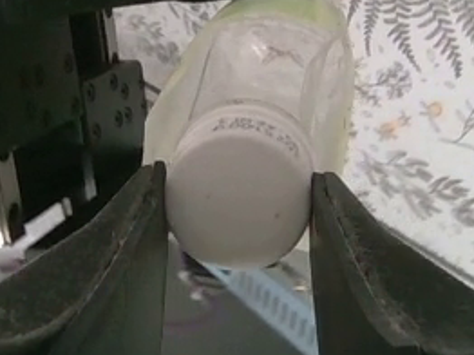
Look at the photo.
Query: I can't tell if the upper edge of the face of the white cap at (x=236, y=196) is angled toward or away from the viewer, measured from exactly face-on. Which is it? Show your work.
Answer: Normal (right, down, forward): (-0.06, 0.32, -0.95)
Result: toward the viewer
